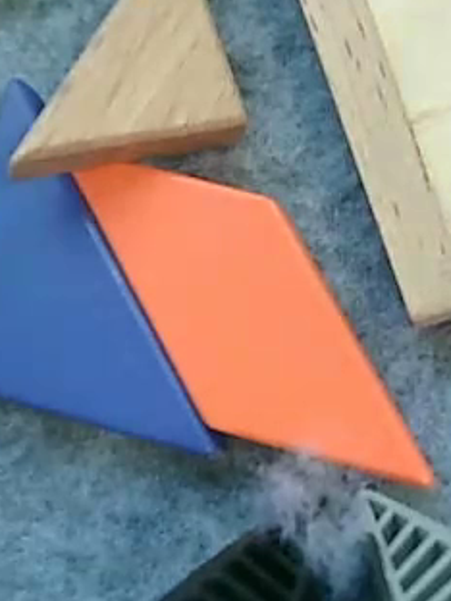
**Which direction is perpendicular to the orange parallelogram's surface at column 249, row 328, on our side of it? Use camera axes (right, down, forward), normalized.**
[-0.28, -0.14, -0.95]

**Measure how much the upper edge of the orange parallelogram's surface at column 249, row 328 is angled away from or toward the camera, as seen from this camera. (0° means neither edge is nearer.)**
7° away

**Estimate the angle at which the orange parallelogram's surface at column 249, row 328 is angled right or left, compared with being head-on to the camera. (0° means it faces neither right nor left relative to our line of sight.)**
15° left

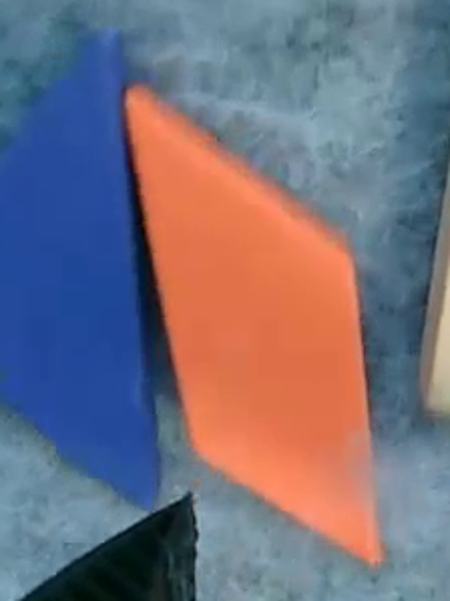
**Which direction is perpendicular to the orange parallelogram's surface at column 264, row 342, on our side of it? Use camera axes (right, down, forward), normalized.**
[-0.03, 0.36, -0.93]

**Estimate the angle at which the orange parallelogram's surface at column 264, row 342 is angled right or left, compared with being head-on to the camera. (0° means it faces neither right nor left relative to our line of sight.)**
0°

